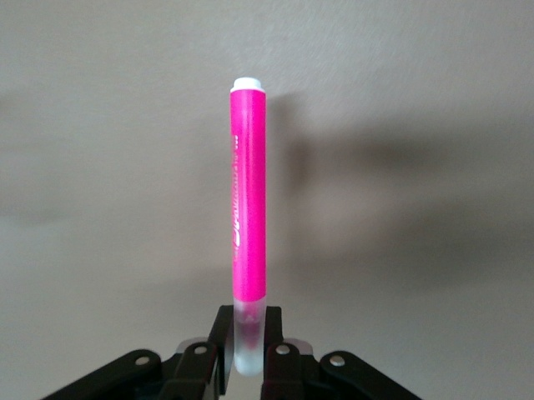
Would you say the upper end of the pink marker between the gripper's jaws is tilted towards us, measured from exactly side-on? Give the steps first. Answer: Ends: upper (247, 77); lower (250, 375)
Axis, lower to upper (right, down, forward): [0.00, -0.99, -0.12]
Result: Yes.
